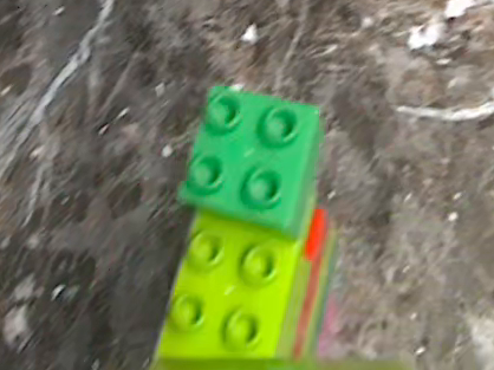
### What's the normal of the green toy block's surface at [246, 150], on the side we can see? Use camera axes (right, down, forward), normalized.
[-0.23, -0.19, -0.95]

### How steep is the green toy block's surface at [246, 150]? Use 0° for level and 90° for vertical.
4 degrees

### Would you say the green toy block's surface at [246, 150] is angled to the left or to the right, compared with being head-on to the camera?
left

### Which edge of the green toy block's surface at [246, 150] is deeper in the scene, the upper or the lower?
upper

